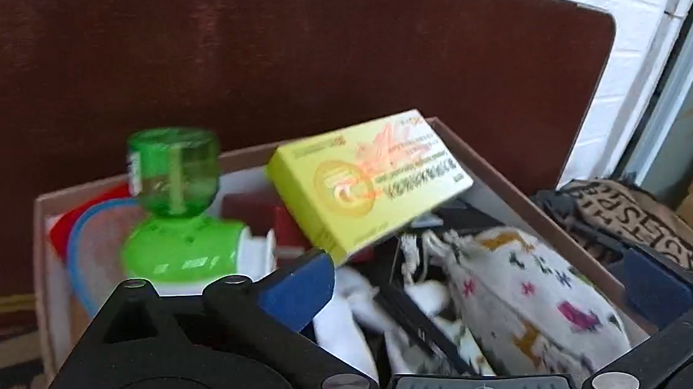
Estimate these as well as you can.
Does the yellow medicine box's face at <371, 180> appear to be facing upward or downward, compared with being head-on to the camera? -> Upward.
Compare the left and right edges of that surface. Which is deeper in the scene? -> The right edge.
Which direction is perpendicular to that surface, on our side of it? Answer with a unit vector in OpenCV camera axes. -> x=0.43, y=-0.52, z=-0.74
